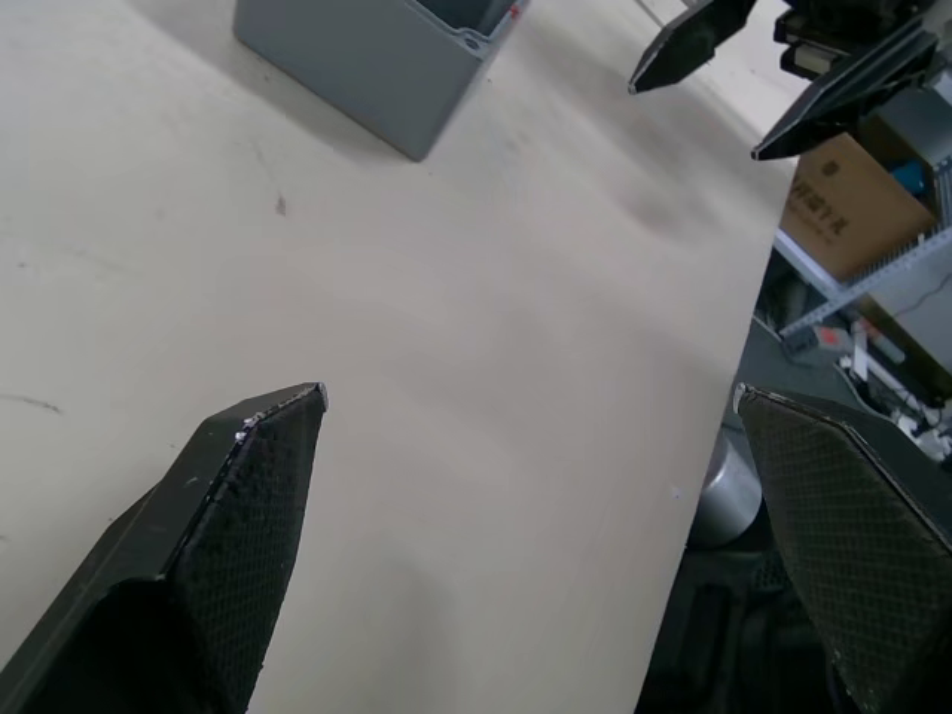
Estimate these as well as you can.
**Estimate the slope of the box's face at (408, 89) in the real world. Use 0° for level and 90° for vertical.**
86 degrees.

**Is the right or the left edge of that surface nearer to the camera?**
Right.

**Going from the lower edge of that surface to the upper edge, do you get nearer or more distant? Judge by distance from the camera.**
Nearer.

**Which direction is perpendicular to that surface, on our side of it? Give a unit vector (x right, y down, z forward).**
[-0.20, 0.72, -0.67]

